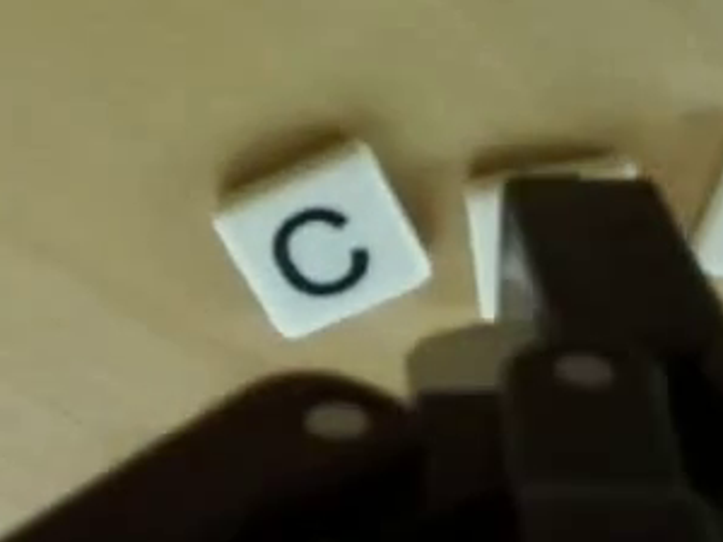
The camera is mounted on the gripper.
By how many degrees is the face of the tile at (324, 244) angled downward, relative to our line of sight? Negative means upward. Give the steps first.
Normal (right, down, forward): (0.08, 0.52, -0.85)
Result: 30
